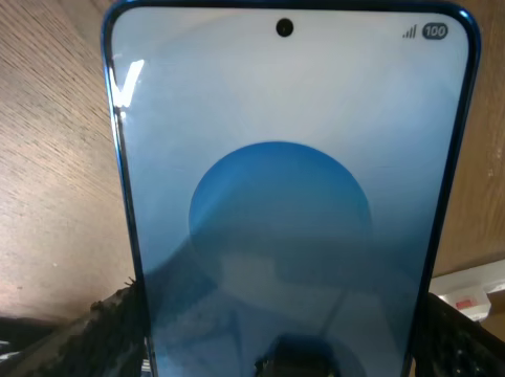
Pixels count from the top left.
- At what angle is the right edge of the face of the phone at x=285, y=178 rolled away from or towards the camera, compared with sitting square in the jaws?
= 2 degrees towards the camera
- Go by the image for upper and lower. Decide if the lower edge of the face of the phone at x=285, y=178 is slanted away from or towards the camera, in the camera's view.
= away from the camera
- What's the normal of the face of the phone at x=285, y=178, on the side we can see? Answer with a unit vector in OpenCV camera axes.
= (-0.12, 0.41, -0.90)
